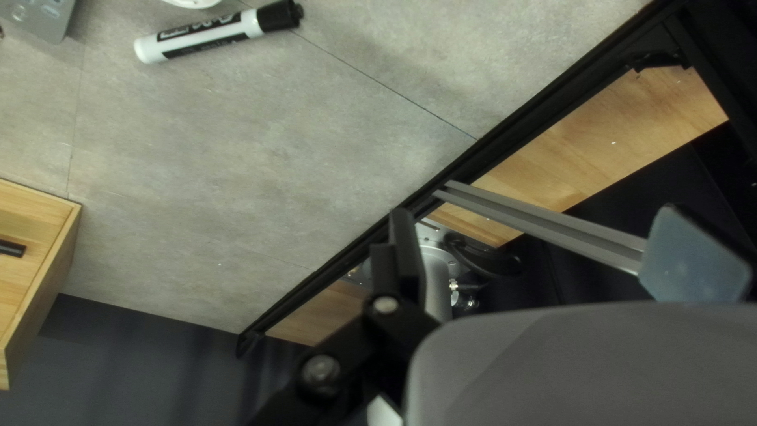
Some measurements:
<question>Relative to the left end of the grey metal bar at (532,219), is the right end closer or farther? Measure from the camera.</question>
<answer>Closer</answer>
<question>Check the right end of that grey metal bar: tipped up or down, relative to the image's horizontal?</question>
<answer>Down</answer>
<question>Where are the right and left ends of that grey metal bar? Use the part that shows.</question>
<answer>(643,259) and (436,185)</answer>
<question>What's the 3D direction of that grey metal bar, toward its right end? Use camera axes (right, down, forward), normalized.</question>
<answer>[0.46, 0.26, -0.85]</answer>
